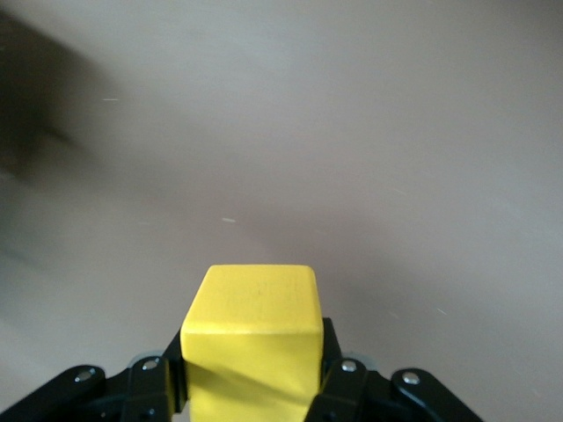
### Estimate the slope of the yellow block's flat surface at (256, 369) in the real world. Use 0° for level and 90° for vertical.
4 degrees.

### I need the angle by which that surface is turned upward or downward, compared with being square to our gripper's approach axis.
5 degrees downward.

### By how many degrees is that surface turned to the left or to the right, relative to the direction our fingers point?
3 degrees to the left.

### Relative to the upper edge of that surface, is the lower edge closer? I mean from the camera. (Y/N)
N

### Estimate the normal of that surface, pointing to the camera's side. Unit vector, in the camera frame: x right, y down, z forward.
[-0.04, 0.20, -0.98]

